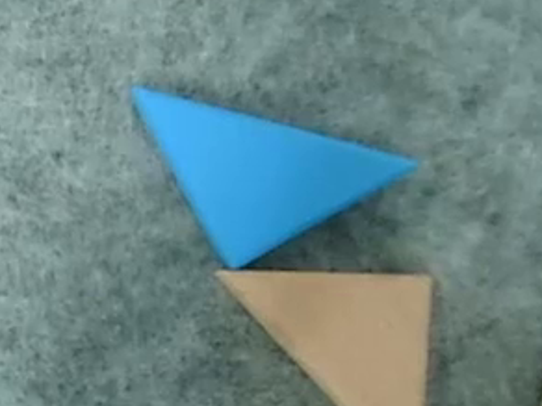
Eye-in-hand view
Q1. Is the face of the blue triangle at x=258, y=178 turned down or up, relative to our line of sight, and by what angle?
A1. up by 10 degrees

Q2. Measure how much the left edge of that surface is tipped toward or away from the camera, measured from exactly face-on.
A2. toward by 8 degrees

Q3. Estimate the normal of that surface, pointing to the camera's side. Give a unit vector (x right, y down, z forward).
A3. x=0.14, y=-0.15, z=-0.98

